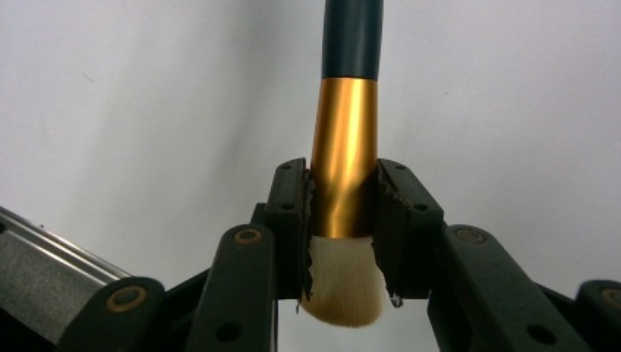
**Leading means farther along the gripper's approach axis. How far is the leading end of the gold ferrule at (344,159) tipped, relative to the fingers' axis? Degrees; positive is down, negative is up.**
-72

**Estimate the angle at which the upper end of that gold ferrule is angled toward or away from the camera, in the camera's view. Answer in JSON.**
{"direction": "away", "degrees": 4}

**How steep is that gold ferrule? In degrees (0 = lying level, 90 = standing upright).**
14°.

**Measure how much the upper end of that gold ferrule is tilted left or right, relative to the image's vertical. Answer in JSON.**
{"direction": "right", "degrees": 4}

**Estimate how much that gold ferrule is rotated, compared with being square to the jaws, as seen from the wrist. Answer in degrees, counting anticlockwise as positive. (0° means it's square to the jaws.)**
-4

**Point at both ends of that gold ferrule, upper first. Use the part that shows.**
(349,79) and (339,238)

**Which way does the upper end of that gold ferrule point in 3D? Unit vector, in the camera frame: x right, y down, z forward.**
[0.06, -1.00, 0.00]

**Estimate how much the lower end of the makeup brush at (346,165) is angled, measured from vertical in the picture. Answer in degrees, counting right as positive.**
-3

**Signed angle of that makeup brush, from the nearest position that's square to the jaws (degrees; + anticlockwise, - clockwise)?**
-3

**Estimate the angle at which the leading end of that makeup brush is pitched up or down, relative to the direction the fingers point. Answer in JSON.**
{"direction": "up", "degrees": 73}

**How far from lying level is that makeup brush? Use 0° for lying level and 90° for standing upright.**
13°.

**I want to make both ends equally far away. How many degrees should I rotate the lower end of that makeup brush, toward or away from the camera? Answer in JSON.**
{"turn": "away", "degrees": 2}

